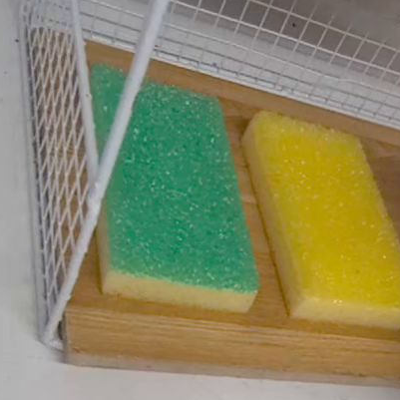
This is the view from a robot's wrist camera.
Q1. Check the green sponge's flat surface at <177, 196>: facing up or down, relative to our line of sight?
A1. up

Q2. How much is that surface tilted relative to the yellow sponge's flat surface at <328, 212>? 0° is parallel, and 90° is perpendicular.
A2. 0 deg

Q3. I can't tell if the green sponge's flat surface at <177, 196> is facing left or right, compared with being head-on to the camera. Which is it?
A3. right

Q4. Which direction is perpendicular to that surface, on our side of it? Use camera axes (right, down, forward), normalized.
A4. x=0.36, y=-0.70, z=-0.61

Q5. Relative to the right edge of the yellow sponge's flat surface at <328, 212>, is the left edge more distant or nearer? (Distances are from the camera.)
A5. nearer

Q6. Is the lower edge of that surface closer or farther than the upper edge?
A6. closer

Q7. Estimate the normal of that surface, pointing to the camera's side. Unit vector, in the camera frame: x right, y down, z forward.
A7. x=0.37, y=-0.70, z=-0.61

